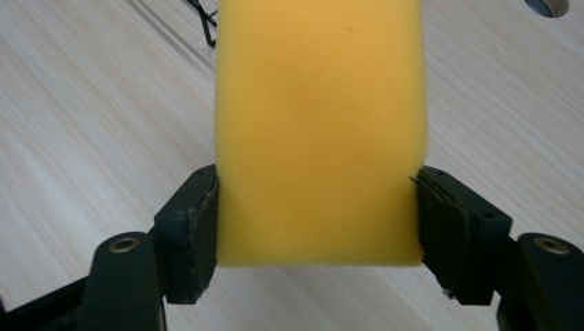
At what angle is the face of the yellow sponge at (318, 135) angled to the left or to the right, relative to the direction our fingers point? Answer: To the left by 1 deg
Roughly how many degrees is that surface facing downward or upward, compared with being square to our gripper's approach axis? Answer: Upward by 21 deg
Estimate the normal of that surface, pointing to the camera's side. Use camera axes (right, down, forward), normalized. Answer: (0.00, -0.06, -1.00)
